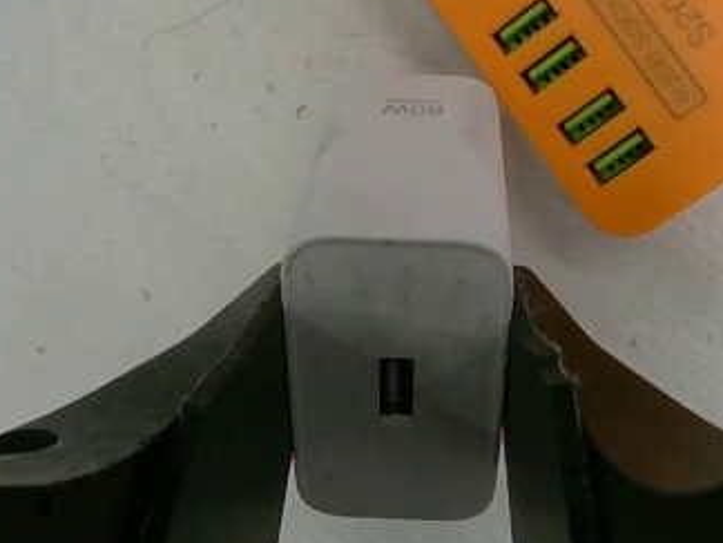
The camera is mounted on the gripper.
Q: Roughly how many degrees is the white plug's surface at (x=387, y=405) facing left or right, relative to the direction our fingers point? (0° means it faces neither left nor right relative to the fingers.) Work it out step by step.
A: Normal (right, down, forward): x=-0.09, y=0.50, z=-0.86
Fingers: x=0.06, y=-0.83, z=0.55
Result: 0 degrees
